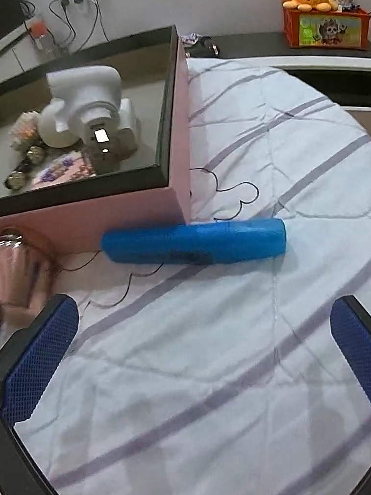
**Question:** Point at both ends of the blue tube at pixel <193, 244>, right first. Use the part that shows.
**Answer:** <285, 236> and <101, 250>

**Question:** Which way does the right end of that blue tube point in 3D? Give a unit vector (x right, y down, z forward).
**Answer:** [0.97, -0.07, -0.24]

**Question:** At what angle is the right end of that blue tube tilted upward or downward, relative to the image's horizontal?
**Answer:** 4° upward

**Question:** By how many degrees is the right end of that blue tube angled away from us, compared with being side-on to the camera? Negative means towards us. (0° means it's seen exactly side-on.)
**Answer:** -13

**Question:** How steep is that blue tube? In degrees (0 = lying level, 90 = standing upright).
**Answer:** 1°

